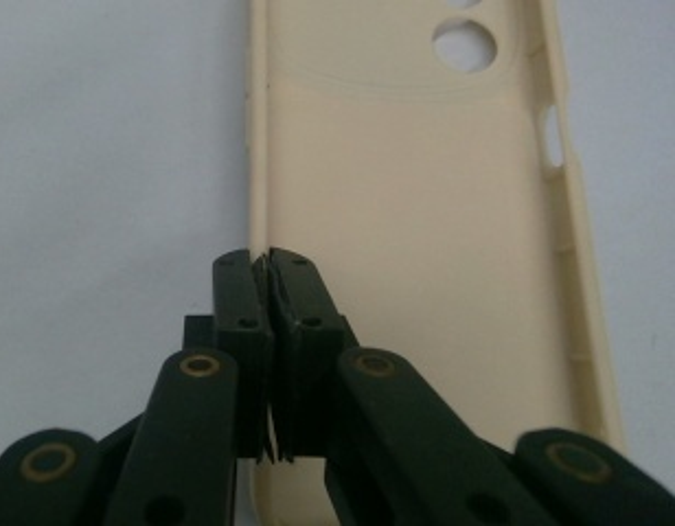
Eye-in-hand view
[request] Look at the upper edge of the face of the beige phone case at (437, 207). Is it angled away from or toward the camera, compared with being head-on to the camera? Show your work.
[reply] Normal (right, down, forward): x=0.26, y=-0.21, z=-0.94
Result: away
